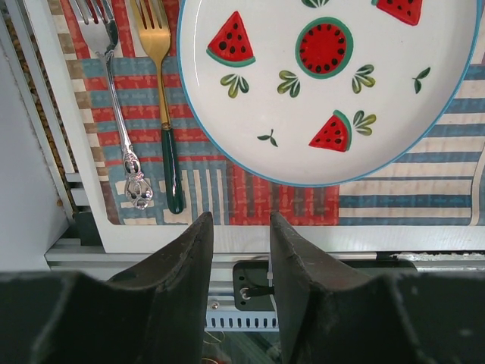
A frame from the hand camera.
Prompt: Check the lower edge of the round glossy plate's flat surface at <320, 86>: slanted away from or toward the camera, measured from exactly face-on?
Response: away from the camera

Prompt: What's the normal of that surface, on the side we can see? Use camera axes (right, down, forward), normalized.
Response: [-0.04, 0.45, -0.89]

